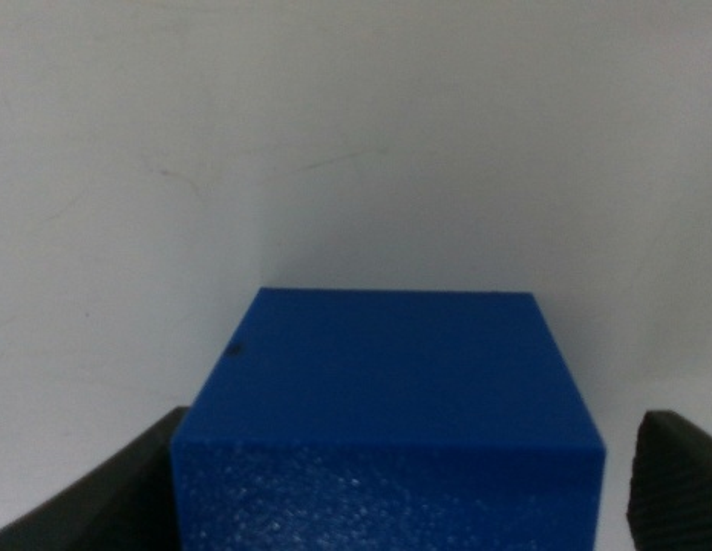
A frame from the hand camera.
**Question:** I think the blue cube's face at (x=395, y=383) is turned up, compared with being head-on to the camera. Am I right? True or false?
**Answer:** true

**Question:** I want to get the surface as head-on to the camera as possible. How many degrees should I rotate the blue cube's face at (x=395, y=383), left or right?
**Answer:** turn it 3 deg left

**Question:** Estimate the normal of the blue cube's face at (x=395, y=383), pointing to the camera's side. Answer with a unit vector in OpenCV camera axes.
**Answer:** [0.01, -0.94, -0.34]

